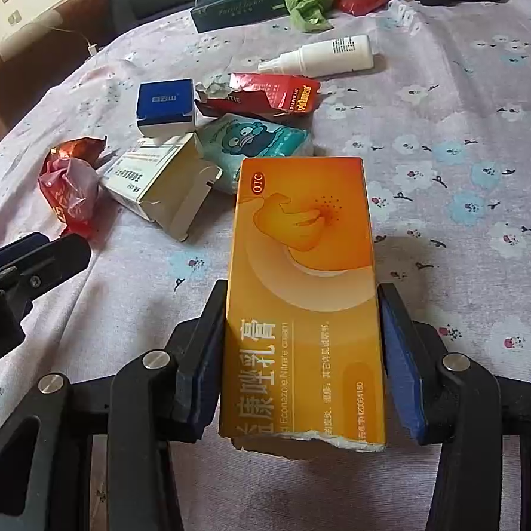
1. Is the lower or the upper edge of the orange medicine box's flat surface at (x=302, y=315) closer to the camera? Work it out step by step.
Normal (right, down, forward): [-0.07, -0.44, -0.89]
Result: Lower.
